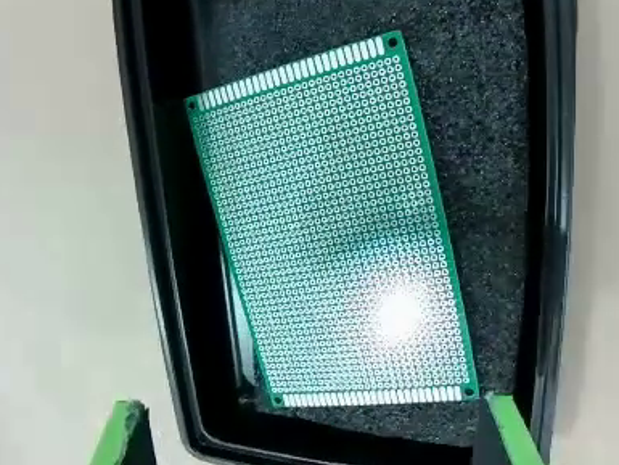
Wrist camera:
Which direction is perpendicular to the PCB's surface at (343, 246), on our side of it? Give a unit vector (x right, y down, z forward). [-0.37, 0.26, -0.89]
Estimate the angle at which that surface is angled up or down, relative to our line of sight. 18 degrees down
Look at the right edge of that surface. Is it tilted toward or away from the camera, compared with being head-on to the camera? Toward
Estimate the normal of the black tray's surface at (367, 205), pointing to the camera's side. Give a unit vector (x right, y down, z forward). [-0.35, 0.25, -0.90]
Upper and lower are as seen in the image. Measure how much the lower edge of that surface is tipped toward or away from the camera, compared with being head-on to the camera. 12 degrees away
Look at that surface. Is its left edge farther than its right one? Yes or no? Yes
